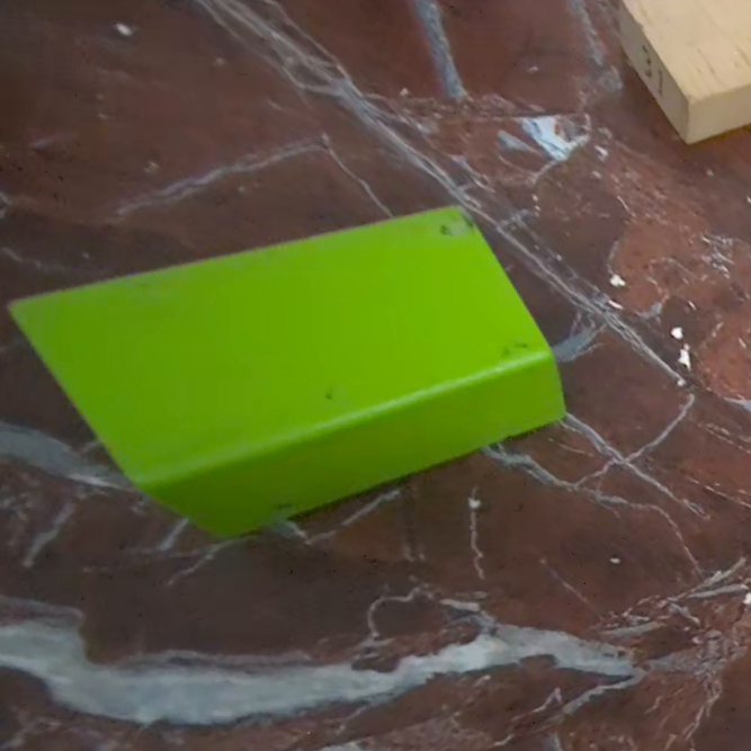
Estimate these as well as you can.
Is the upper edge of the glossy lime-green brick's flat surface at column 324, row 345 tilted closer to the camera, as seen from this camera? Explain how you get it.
Normal (right, down, forward): [-0.18, -0.38, -0.91]
Result: nope
